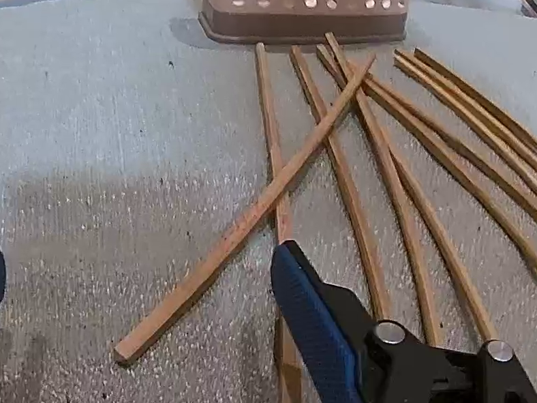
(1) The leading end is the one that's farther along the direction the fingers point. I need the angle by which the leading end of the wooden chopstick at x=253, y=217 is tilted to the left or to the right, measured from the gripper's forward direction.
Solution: Right by 47°
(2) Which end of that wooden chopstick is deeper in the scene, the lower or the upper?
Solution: Upper
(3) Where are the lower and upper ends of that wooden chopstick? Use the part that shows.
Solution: x=117, y=361 and x=373, y=59
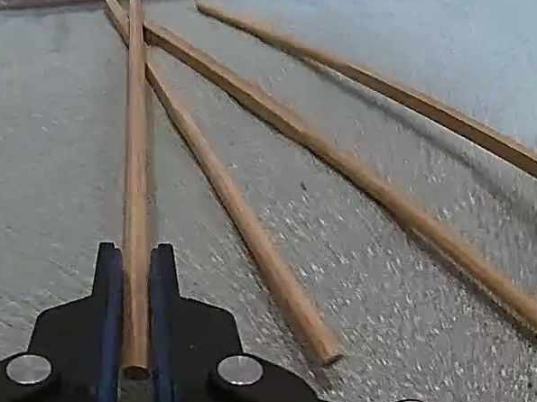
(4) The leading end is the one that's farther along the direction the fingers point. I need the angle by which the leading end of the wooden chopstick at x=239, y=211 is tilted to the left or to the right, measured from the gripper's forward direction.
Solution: Left by 15°
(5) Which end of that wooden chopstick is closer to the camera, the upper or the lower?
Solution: Lower
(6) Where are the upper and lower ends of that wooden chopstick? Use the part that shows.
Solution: x=144, y=59 and x=331, y=364
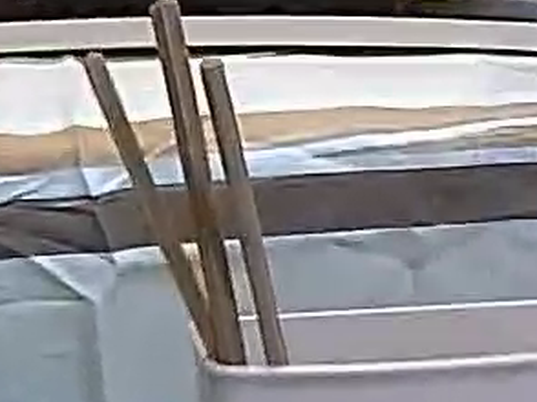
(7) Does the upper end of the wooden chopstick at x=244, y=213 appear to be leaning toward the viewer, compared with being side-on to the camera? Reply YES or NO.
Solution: YES
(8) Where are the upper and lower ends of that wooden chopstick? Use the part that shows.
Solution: x=210, y=60 and x=279, y=366
